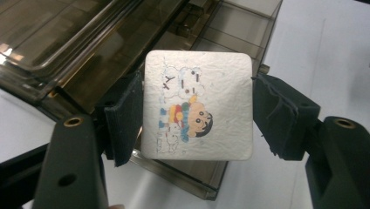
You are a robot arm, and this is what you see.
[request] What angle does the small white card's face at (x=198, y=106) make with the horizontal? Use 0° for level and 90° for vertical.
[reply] 22°
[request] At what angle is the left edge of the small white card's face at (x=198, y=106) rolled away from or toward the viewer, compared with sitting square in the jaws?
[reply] 3° toward
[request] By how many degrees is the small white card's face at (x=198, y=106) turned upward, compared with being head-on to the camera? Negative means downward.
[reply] 5
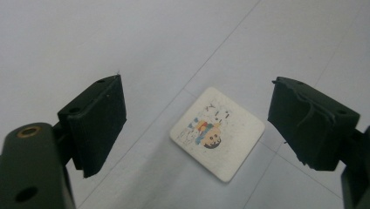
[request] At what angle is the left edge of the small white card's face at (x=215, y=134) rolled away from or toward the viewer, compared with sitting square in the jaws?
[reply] 2° away
